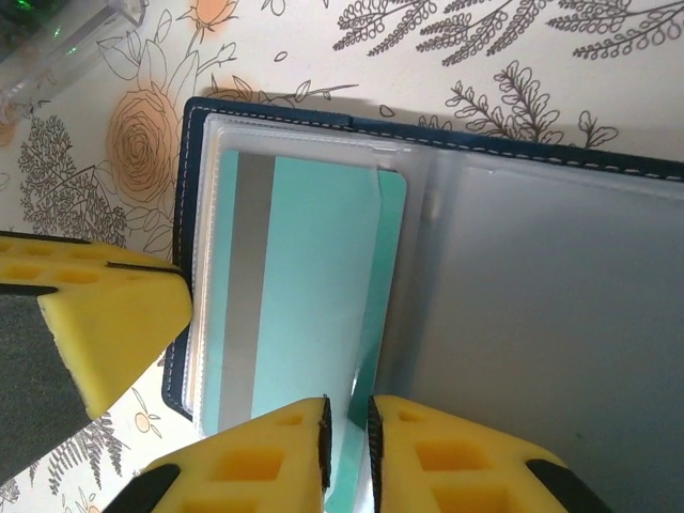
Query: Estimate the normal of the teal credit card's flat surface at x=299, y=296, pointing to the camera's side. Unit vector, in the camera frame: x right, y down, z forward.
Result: (-0.51, 0.09, -0.85)
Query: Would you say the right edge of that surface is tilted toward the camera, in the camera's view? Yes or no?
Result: yes
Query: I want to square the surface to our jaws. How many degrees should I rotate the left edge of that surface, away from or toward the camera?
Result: turn it toward the camera by 31°
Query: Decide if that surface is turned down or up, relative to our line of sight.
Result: down
